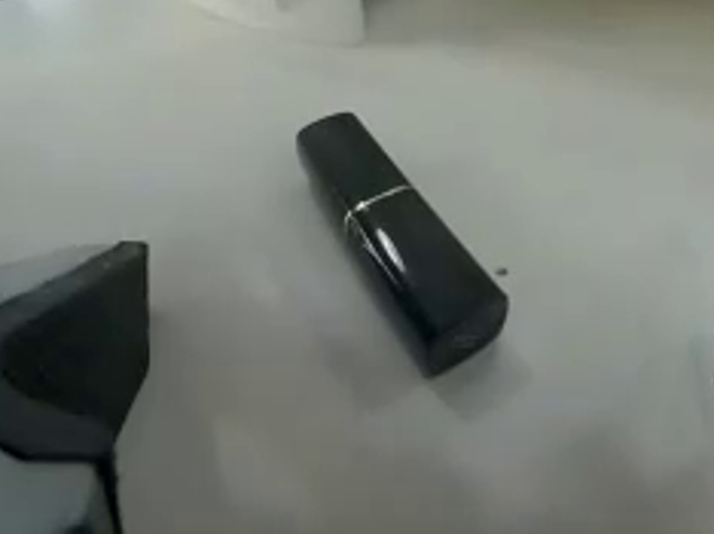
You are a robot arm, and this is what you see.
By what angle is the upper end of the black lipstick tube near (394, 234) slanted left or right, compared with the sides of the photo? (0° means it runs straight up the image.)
38 degrees left

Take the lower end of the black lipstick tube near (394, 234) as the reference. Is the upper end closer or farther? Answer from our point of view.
farther

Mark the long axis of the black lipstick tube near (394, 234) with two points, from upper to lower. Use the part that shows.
(313, 123) and (485, 346)

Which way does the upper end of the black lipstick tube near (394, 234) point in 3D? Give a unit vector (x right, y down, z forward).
x=-0.50, y=-0.74, z=0.46

